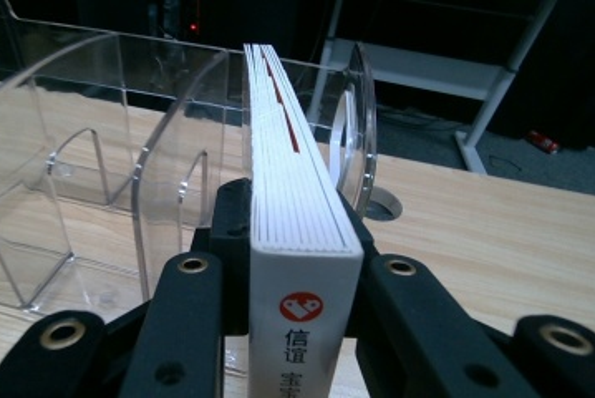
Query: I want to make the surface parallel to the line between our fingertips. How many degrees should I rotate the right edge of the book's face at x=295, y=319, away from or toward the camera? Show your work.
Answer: Normal (right, down, forward): [0.14, 0.47, -0.87]
Line between the fingertips: [0.99, 0.01, 0.15]
Result: turn it toward the camera by 1 degree
